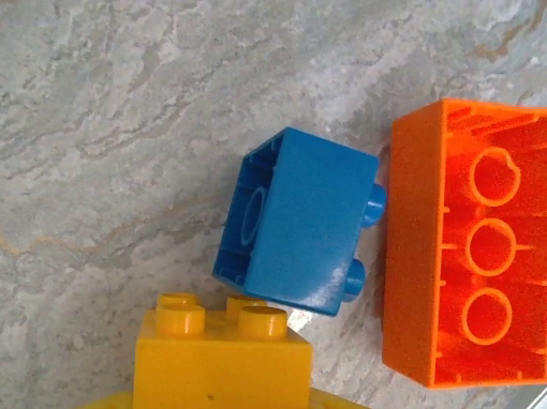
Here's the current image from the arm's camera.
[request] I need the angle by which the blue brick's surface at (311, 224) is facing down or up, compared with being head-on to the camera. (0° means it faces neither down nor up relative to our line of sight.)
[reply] up by 4°
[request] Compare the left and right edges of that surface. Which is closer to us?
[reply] left
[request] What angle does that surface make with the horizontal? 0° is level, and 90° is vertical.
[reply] 6°
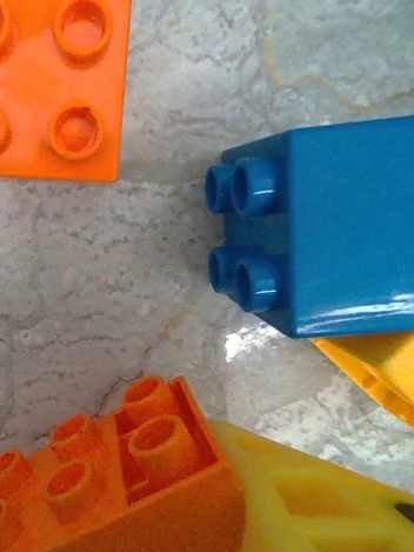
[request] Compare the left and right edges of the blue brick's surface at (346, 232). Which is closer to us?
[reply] left
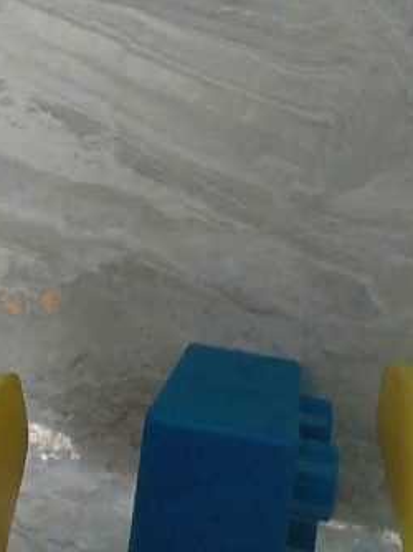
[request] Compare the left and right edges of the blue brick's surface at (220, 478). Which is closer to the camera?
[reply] right
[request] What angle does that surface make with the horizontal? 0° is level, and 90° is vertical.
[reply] 0°
